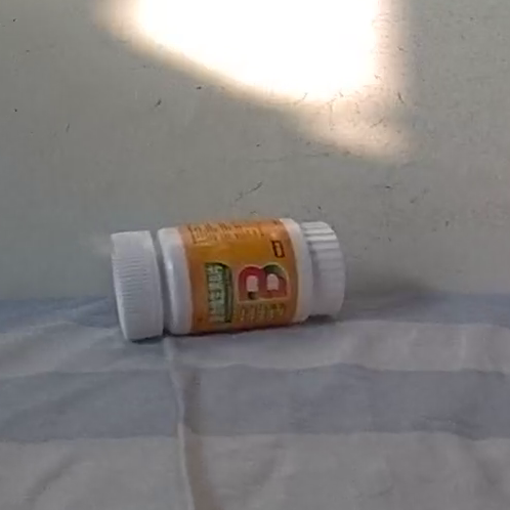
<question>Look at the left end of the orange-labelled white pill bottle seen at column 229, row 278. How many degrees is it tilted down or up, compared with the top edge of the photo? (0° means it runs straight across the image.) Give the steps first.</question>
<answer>Ends: left column 115, row 298; right column 344, row 261
Result: 9° down.</answer>
